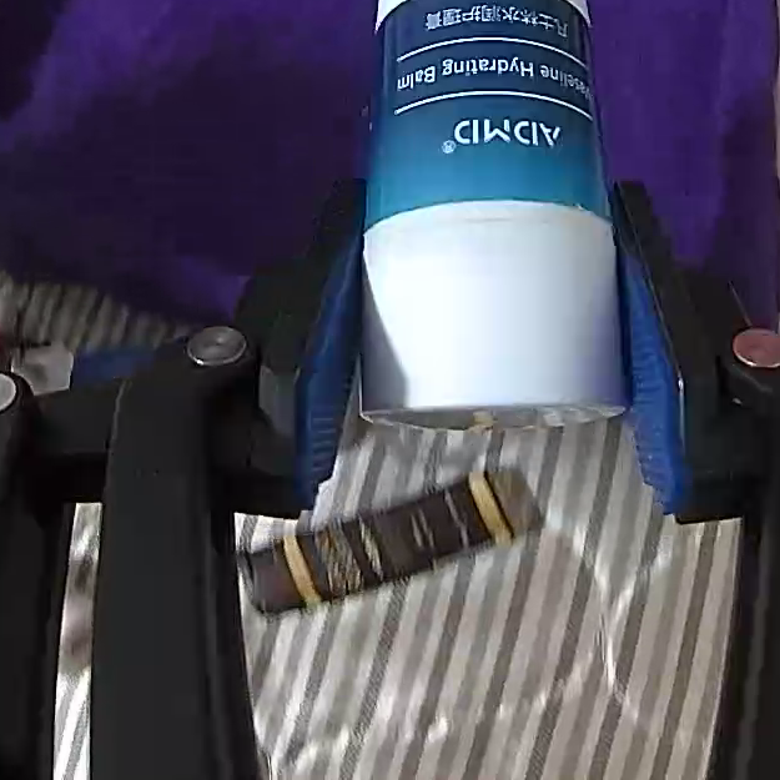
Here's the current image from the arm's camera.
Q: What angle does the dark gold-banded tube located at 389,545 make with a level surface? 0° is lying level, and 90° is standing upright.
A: 0 deg.
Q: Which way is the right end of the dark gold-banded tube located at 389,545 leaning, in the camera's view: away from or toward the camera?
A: Toward.
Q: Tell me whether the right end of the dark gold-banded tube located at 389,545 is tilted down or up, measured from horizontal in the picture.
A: Up.
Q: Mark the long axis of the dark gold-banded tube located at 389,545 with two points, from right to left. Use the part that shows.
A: 531,492 and 244,585
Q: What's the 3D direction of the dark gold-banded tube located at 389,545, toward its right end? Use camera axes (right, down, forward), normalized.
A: x=0.92, y=-0.37, z=-0.11
